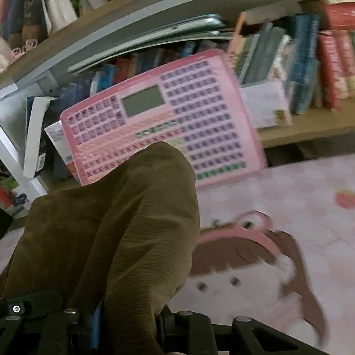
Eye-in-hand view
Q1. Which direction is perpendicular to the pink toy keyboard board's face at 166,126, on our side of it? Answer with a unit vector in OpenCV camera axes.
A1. [-0.17, 0.07, -0.98]

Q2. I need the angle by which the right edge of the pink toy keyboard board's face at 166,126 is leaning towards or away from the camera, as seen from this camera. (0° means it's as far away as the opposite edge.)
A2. towards the camera by 12 degrees

